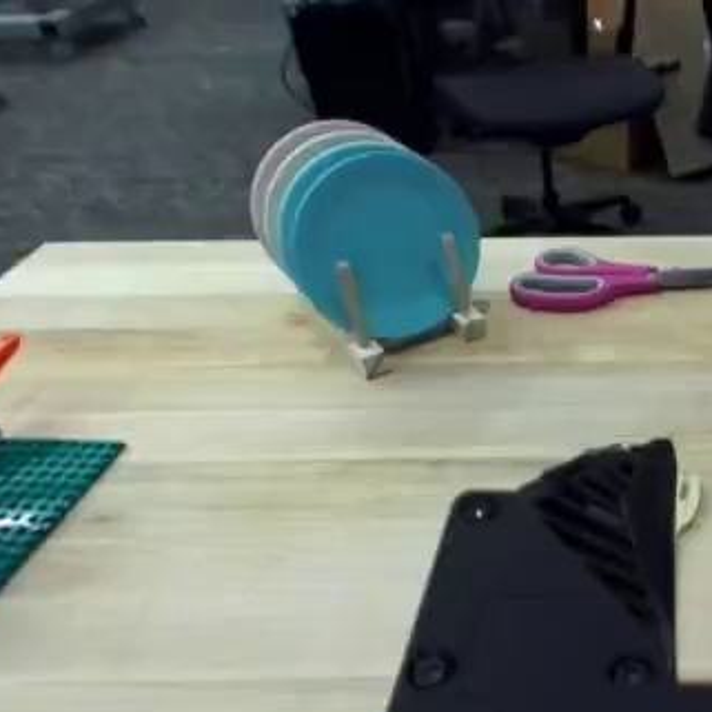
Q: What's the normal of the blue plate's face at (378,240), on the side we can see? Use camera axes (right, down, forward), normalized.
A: x=0.33, y=0.28, z=-0.90
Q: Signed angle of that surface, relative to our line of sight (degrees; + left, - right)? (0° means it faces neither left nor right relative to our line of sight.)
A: -21
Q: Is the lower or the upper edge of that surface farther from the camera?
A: The lower edge.
